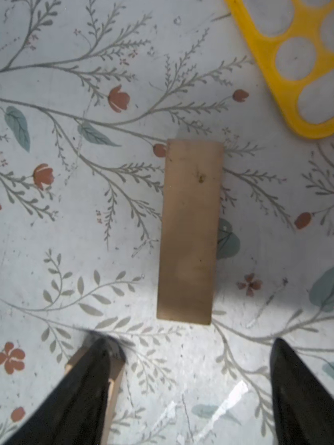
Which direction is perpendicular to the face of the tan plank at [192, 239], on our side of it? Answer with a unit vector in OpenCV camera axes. (-0.21, 0.13, -0.97)
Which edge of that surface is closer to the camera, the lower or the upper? The upper edge.
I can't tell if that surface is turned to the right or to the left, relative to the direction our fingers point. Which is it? To the left.
